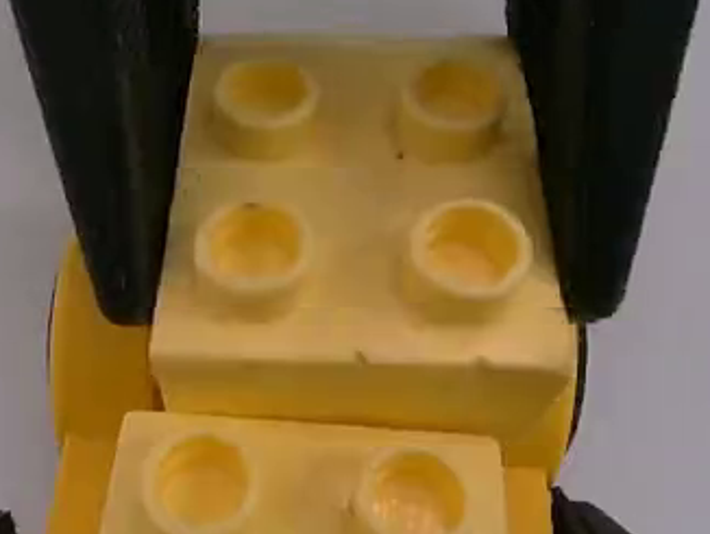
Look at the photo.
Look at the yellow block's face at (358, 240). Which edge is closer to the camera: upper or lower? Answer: The lower edge
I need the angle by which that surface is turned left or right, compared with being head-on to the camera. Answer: Right by 3°
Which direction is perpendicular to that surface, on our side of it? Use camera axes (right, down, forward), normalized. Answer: x=0.05, y=-0.51, z=-0.86
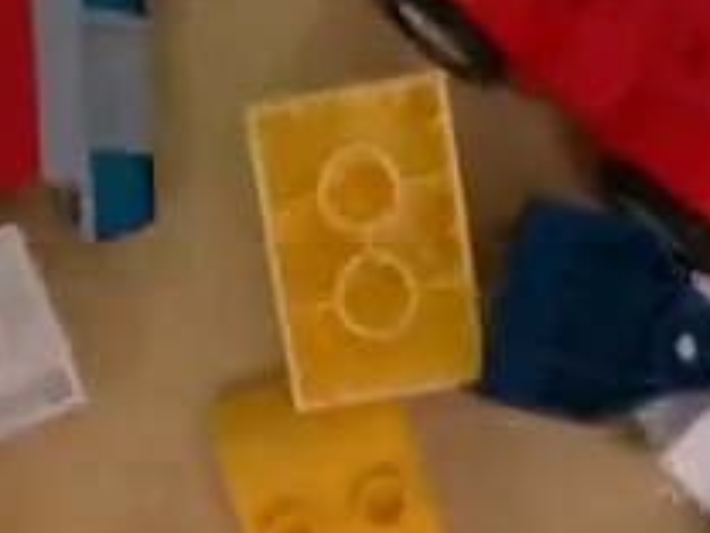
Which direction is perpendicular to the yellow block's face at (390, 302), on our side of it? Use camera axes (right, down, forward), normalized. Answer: x=-0.14, y=-0.01, z=-0.99
